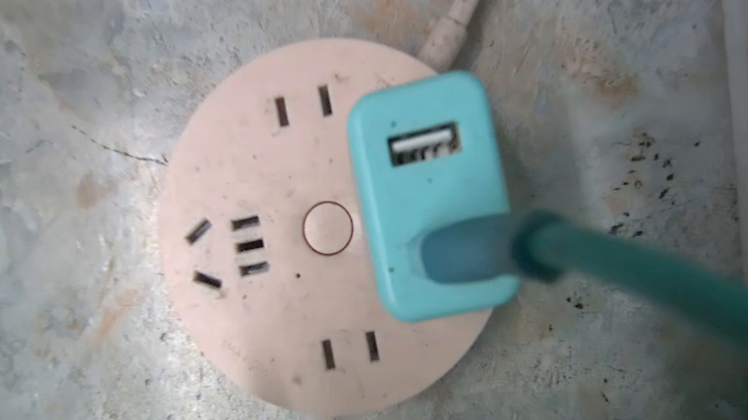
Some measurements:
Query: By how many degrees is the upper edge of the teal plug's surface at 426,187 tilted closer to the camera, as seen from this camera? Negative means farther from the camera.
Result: -8
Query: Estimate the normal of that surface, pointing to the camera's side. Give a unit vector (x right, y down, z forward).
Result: (-0.02, -0.09, -1.00)
